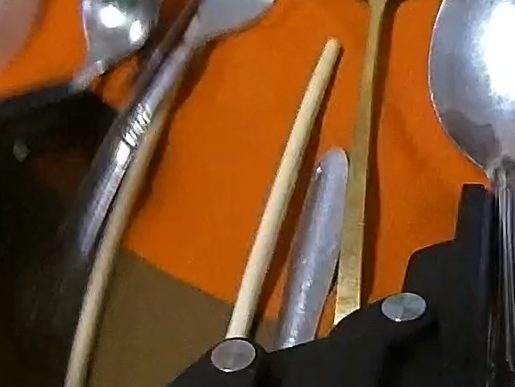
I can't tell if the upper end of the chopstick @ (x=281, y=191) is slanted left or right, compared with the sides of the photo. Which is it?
right
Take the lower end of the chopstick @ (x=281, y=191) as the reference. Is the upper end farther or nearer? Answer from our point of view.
farther
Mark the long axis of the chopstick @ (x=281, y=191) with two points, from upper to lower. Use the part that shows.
(x=335, y=40) and (x=236, y=342)
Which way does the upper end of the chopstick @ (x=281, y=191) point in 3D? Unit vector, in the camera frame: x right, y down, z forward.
x=0.33, y=-0.91, z=0.24
